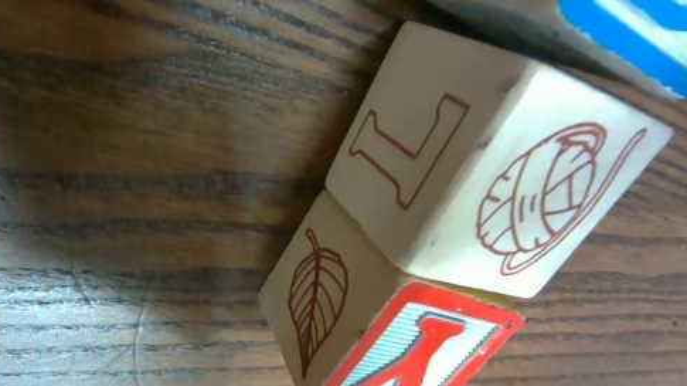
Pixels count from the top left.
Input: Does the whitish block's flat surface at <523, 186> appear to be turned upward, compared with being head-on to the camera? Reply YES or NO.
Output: NO
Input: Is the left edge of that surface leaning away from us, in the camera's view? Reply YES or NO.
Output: NO
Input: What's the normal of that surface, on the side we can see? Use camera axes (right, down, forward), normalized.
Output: [0.35, 0.44, -0.83]
